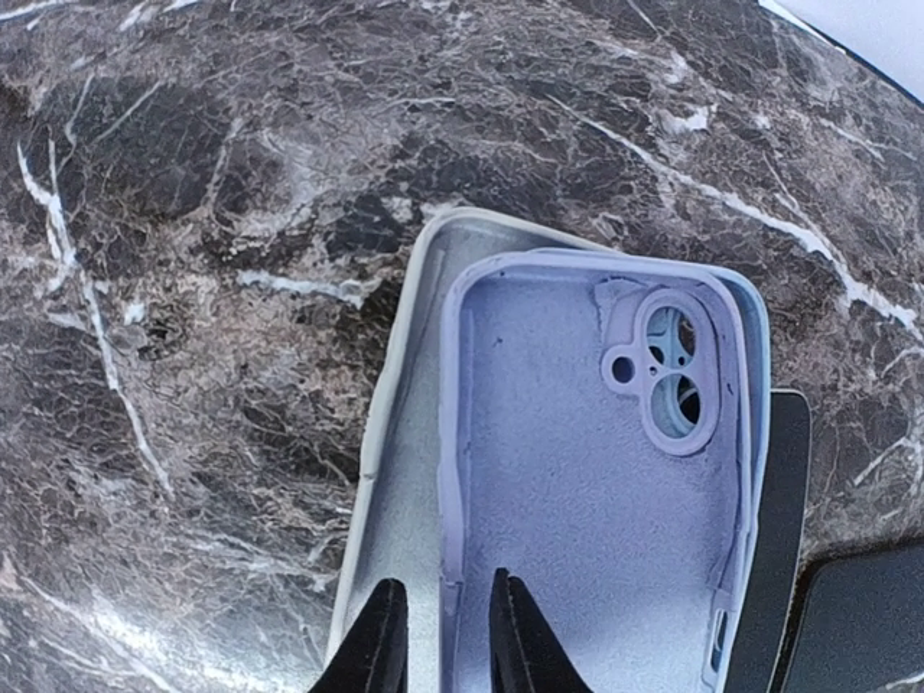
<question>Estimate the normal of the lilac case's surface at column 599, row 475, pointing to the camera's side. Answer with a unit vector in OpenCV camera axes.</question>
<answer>x=0.12, y=-0.12, z=-0.99</answer>
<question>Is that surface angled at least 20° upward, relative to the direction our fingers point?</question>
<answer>yes</answer>
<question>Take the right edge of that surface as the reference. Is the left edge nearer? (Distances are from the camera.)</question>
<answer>yes</answer>
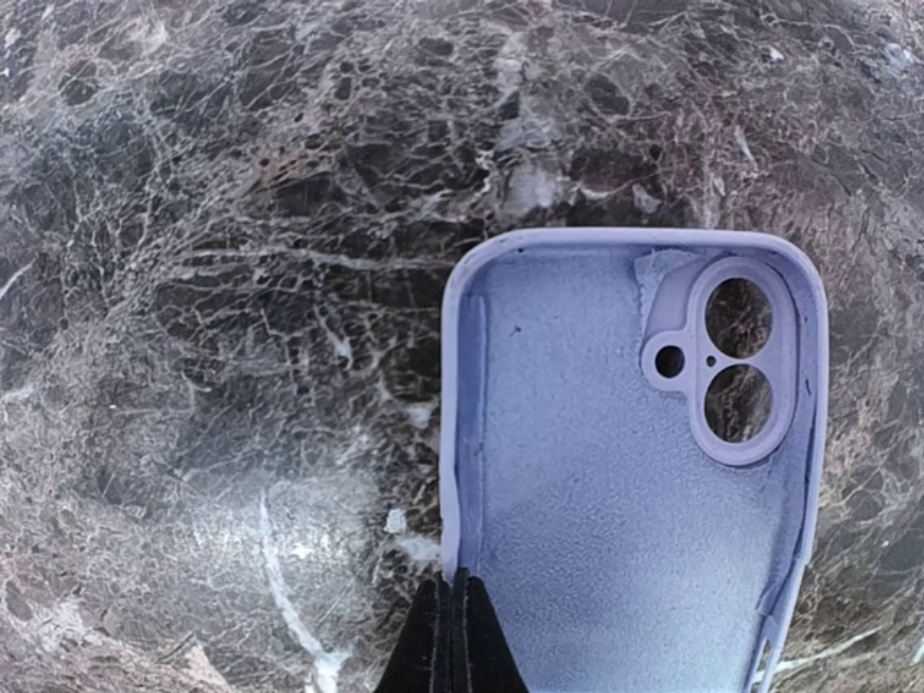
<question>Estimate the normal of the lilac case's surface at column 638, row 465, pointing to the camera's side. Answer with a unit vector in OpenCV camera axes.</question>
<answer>x=-0.03, y=0.04, z=-1.00</answer>
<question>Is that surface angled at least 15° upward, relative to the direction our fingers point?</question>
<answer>yes</answer>
